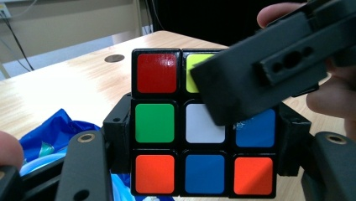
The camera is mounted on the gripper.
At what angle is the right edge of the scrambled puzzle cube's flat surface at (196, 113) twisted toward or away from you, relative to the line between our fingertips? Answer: 2 degrees toward
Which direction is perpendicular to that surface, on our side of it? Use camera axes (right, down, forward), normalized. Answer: [-0.04, 0.03, -1.00]
